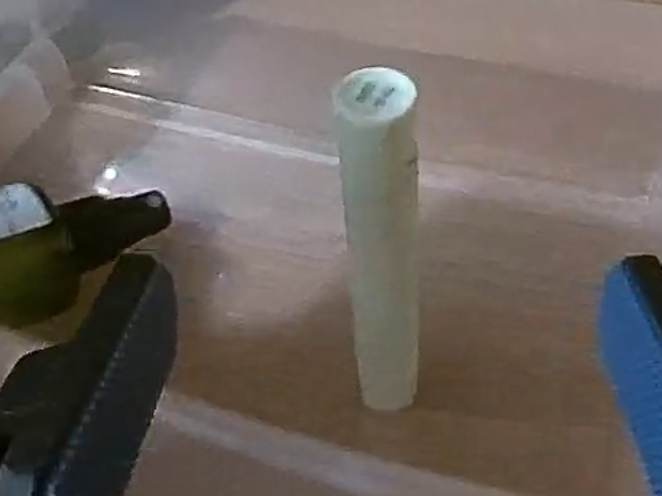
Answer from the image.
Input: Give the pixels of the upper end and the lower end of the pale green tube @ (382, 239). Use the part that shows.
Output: (371, 67) and (394, 411)
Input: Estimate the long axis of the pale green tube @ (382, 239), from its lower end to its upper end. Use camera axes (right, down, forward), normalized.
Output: (-0.09, -0.63, -0.77)
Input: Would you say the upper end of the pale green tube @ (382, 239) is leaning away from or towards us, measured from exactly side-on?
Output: Towards.
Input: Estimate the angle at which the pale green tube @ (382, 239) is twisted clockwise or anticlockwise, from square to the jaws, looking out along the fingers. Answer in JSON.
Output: {"direction": "anticlockwise", "degrees": 3}
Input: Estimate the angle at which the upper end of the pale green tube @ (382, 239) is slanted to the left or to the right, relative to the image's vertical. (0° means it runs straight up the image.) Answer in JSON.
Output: {"direction": "left", "degrees": 4}
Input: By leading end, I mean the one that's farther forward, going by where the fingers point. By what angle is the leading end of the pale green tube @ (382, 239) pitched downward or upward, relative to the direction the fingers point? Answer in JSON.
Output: {"direction": "down", "degrees": 66}
